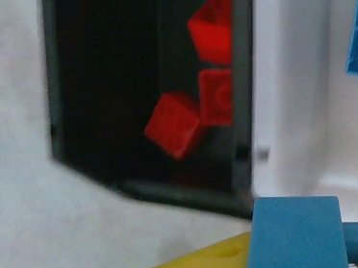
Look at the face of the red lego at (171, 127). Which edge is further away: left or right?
Left

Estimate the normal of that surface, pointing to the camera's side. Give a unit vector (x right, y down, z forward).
[-0.53, 0.09, -0.85]

